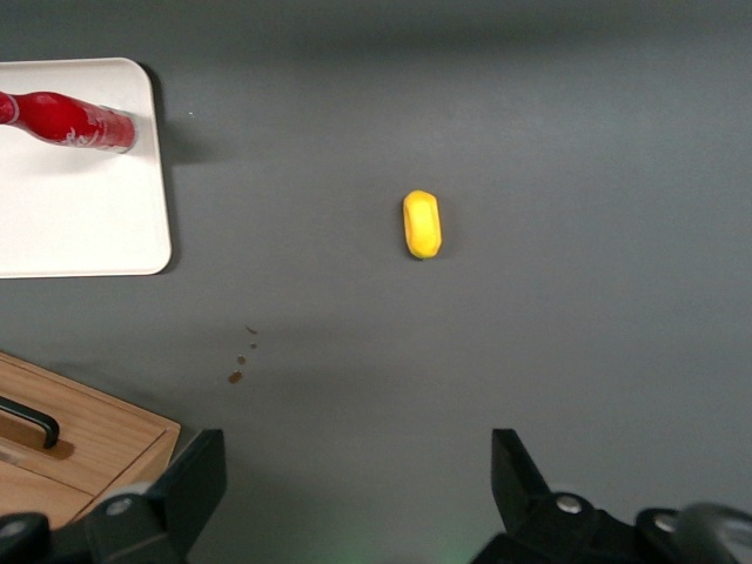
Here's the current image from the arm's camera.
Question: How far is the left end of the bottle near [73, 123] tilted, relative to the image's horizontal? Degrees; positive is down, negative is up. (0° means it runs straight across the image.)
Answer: -11

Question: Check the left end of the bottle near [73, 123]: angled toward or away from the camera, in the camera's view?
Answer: Toward the camera.

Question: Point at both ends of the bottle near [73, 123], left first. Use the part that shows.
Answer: [0, 108] and [135, 135]

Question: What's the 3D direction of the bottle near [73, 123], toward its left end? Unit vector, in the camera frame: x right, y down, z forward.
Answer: x=-0.17, y=0.18, z=-0.97

